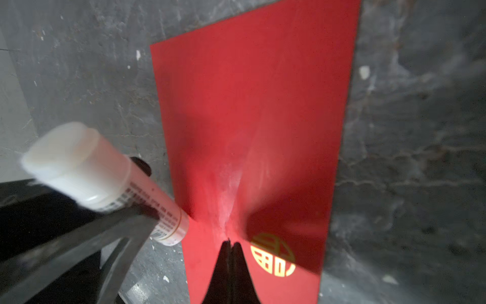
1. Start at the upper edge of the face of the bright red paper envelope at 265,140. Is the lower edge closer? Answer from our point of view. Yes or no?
no
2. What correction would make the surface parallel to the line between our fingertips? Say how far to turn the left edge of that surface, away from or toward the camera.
turn it 34 deg toward the camera
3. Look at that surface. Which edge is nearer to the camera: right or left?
right
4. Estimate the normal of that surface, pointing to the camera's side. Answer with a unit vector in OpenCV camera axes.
x=-0.50, y=0.27, z=-0.82
